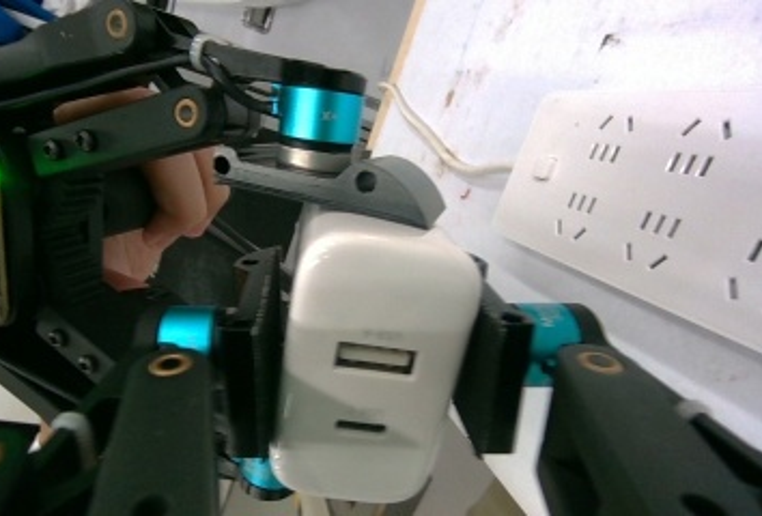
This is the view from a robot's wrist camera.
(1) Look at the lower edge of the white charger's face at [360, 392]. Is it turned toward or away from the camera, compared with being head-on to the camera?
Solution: Away
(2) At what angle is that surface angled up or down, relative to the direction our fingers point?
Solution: 2 deg down
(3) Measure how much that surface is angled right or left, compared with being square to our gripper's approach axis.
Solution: 7 deg left
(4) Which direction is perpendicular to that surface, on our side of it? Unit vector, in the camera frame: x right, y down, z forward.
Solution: (0.03, 0.34, -0.94)
